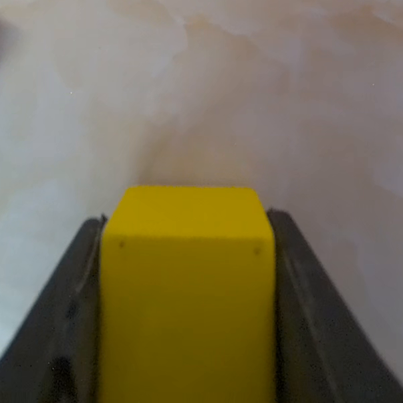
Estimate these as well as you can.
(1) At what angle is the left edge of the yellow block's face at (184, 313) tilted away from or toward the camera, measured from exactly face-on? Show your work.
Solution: Normal (right, down, forward): x=0.04, y=0.25, z=-0.97
Result: 0°
